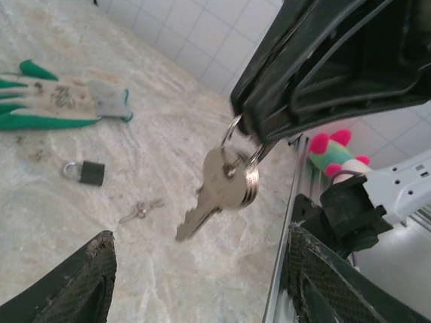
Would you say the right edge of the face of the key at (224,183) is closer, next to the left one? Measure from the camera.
yes

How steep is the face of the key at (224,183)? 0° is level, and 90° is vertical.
83 degrees

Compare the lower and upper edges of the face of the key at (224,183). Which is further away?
lower

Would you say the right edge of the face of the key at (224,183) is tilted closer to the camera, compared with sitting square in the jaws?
yes

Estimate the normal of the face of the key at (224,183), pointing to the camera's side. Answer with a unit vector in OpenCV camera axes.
x=-0.64, y=0.12, z=-0.76

